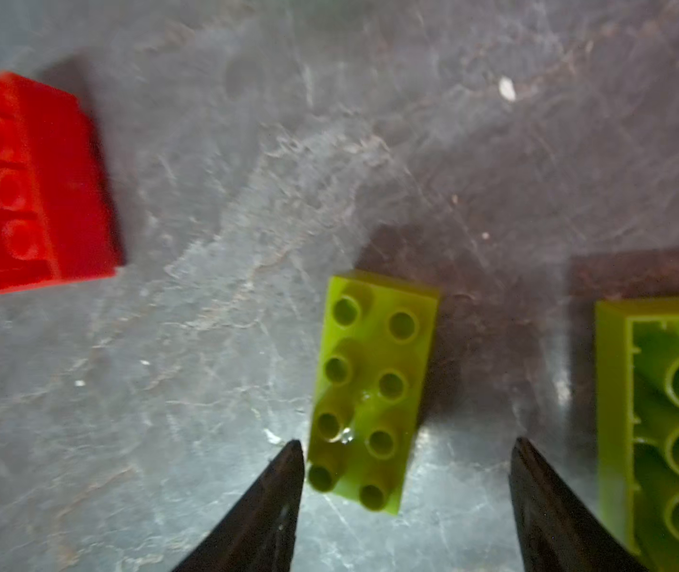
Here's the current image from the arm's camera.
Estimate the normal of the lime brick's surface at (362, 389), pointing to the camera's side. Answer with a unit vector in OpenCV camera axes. x=-0.36, y=0.08, z=-0.93
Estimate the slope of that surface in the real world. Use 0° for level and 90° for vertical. 4°
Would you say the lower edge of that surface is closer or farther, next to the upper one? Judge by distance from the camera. farther
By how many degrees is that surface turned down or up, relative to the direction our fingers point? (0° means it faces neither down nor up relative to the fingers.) up by 24°
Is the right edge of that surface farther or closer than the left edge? closer
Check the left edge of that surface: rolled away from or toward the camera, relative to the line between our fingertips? away from the camera
